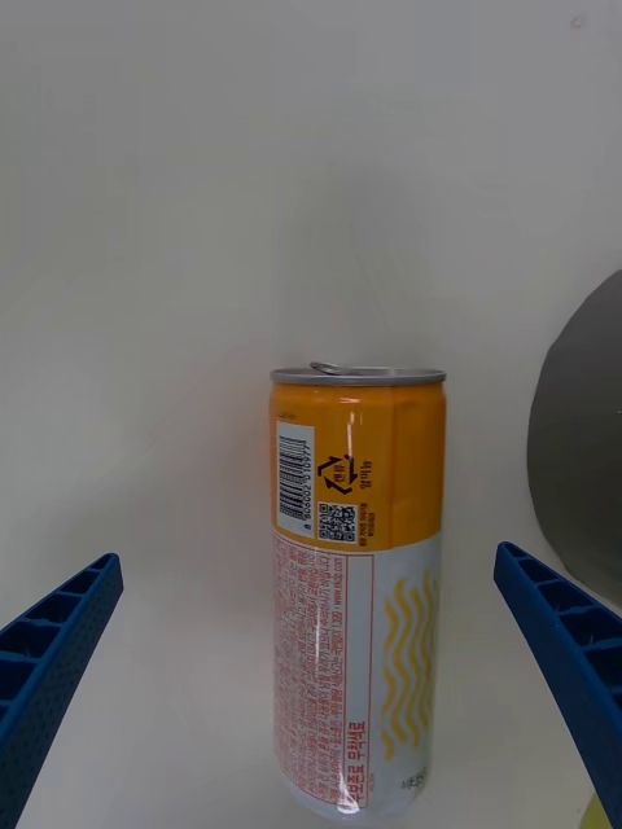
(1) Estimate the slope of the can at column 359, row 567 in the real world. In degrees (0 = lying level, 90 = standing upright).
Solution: 1°
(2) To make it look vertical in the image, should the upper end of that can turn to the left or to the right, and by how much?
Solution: turn it 3° left
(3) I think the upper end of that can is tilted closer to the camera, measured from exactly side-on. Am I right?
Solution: yes
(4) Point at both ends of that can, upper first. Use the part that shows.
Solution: column 369, row 365 and column 346, row 821
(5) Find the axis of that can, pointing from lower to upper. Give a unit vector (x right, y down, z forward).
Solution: x=0.03, y=-0.99, z=-0.14
